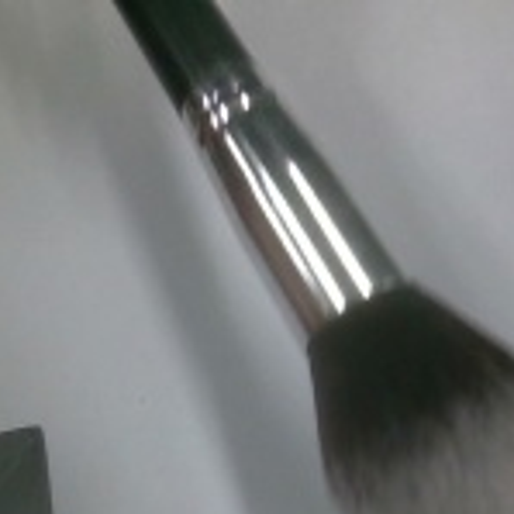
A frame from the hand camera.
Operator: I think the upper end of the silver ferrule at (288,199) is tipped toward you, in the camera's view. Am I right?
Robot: no
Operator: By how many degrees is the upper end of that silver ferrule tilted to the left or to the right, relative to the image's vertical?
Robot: left by 33°
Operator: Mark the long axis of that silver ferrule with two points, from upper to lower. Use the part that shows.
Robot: (211,80) and (358,310)
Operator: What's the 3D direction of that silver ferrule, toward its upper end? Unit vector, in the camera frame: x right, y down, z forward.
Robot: (-0.45, -0.75, 0.49)
